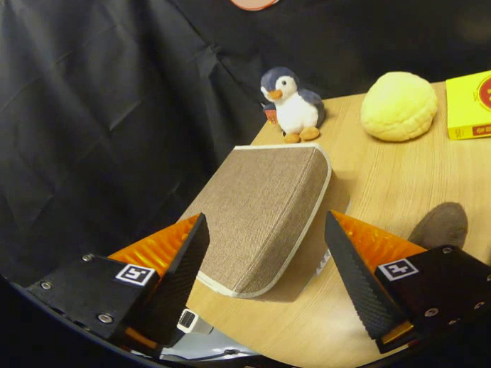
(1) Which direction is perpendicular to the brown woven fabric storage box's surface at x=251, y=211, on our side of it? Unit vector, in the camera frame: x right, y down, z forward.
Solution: x=-0.58, y=-0.53, z=-0.62
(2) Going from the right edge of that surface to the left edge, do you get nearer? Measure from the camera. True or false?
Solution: false
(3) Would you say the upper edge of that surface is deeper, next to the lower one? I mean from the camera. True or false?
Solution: true
